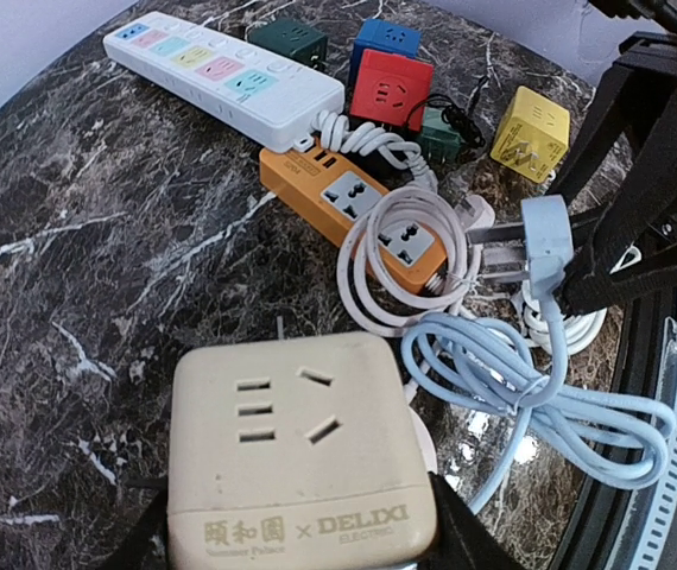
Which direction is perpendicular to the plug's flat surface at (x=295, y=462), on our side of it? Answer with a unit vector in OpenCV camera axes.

(0.06, -0.70, -0.71)

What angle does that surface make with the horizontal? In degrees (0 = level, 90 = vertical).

20°

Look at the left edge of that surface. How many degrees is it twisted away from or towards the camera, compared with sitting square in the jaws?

1° towards

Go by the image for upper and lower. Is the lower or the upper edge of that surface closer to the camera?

lower

